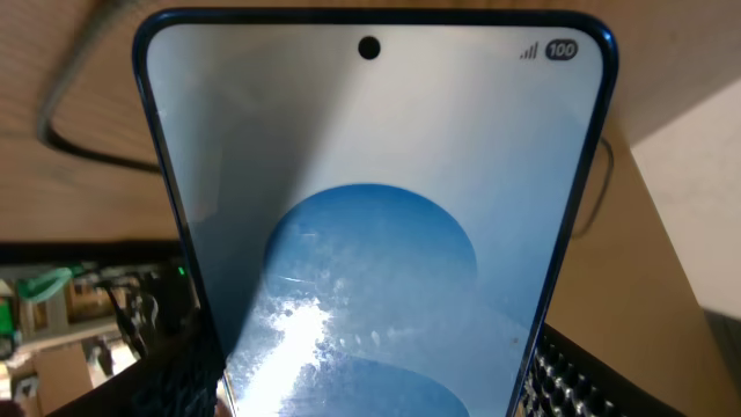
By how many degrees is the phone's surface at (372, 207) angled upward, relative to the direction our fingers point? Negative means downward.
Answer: 0
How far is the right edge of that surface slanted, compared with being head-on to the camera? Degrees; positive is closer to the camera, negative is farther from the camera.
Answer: 1
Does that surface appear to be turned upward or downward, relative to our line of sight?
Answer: Downward
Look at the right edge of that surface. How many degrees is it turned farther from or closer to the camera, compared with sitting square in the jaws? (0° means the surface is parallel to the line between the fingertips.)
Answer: Closer to the camera by 1 degree
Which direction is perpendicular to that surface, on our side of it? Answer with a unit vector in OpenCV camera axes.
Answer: [-0.02, 0.44, -0.90]
